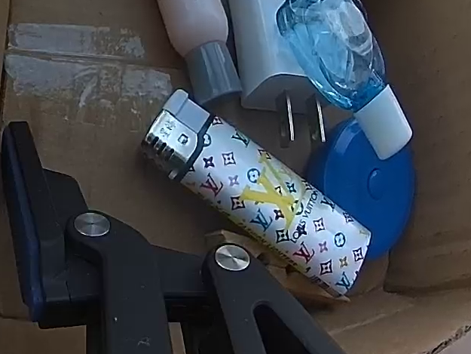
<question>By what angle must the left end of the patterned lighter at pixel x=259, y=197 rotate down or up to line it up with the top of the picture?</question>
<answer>Turn it 40 degrees down.</answer>
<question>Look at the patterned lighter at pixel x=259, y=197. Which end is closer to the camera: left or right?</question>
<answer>The left end.</answer>
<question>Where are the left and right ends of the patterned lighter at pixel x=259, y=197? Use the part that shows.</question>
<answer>x=157, y=115 and x=356, y=280</answer>
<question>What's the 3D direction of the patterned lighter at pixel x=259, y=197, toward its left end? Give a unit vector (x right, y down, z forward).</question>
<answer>[-0.78, -0.61, -0.13]</answer>
